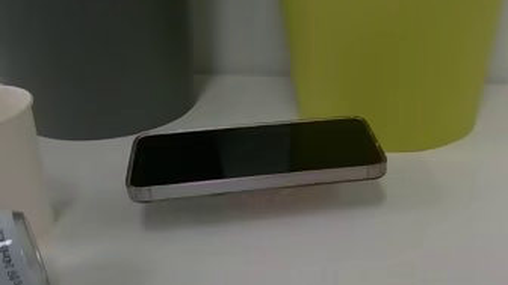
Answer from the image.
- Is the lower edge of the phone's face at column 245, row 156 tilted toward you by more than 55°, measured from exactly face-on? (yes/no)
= yes
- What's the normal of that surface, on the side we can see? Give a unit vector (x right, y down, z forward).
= x=-0.09, y=-0.90, z=-0.42
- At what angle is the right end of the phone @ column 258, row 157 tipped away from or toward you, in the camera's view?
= 2° away
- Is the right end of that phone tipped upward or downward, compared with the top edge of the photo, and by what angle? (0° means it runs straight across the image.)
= 6° up
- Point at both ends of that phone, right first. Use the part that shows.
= column 384, row 144 and column 124, row 171
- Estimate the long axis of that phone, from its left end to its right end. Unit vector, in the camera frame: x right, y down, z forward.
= x=0.99, y=-0.12, z=0.04
